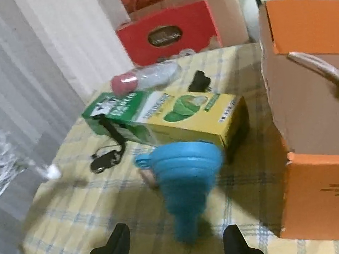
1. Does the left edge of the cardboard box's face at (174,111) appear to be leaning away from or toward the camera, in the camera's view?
Away from the camera
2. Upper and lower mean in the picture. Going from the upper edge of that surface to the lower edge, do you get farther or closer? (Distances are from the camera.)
Closer
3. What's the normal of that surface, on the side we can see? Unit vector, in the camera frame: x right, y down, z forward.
x=-0.39, y=-0.70, z=-0.60
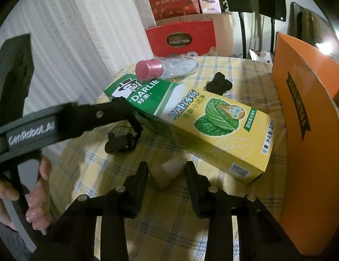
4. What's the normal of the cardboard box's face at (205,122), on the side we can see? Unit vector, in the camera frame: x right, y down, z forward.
x=-0.24, y=-0.58, z=-0.78
